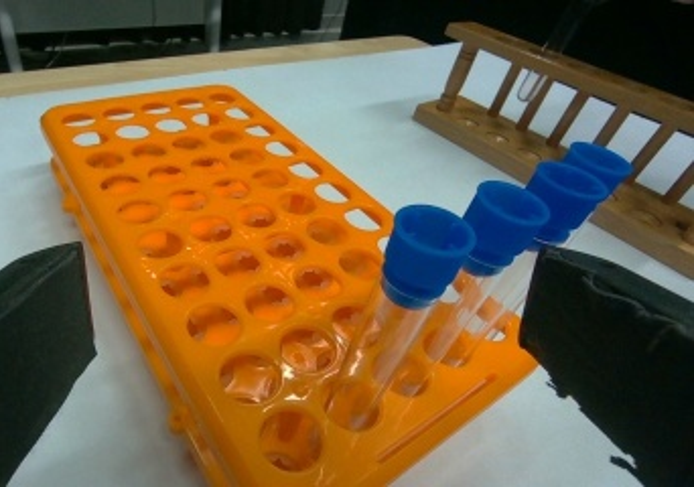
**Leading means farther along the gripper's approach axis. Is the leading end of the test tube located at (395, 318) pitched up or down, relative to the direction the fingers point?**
down

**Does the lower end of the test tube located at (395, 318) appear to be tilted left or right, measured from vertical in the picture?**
left

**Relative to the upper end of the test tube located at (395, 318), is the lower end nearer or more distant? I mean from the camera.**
more distant

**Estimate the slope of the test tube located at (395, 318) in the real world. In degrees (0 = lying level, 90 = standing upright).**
88°

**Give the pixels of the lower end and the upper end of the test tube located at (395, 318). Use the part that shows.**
(341, 426) and (447, 210)

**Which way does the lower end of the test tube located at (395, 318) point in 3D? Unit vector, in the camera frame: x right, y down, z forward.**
[-0.22, 0.73, 0.65]

